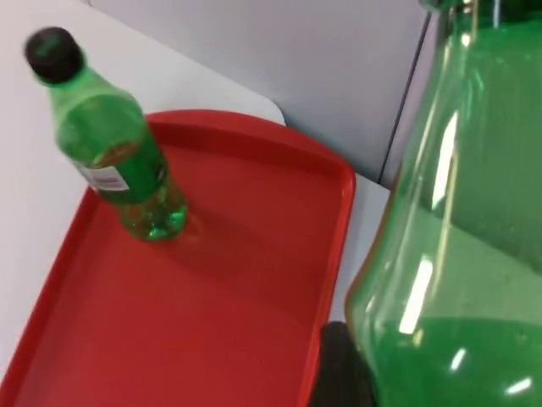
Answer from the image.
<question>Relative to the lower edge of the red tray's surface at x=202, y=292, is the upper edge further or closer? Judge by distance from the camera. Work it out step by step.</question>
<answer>Normal (right, down, forward): x=-0.06, y=-0.42, z=-0.91
Result: further</answer>
